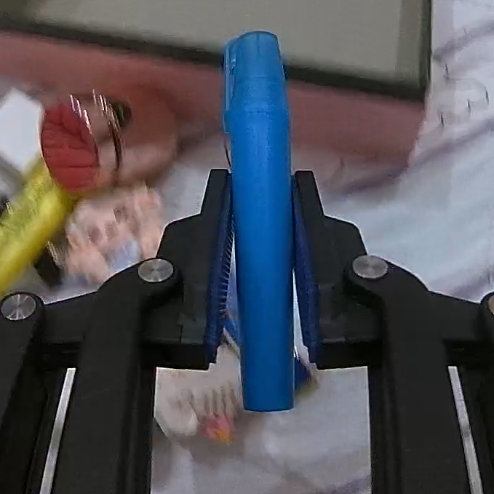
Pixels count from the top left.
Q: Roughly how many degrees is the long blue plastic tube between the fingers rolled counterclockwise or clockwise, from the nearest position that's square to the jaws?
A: counterclockwise by 3°
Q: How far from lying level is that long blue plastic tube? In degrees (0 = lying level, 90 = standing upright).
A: 11°
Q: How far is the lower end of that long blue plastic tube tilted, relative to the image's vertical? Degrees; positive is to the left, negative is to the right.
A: -2
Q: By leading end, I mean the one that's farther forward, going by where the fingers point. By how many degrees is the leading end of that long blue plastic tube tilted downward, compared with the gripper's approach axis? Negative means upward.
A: -46
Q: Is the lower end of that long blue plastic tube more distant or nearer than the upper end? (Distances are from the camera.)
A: nearer
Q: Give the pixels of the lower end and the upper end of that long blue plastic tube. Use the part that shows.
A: (x=269, y=411) and (x=254, y=32)
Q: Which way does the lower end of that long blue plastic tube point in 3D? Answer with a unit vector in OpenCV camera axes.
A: (0.03, 0.99, -0.12)
